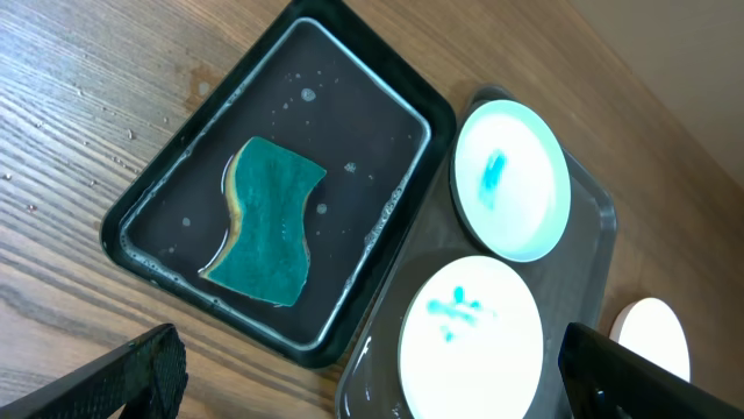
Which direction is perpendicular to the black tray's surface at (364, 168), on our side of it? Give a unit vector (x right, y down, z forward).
(0.47, -0.11, -0.88)
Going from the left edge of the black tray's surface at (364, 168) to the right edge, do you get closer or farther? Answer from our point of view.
farther
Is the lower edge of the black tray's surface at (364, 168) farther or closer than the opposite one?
closer
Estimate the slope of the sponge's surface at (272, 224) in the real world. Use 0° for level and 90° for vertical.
3°
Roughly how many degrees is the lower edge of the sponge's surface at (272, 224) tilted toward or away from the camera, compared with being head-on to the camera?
toward by 5°
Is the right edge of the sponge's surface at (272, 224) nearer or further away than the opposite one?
further away
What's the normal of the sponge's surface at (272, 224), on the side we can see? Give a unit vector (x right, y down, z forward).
(0.52, -0.11, -0.85)
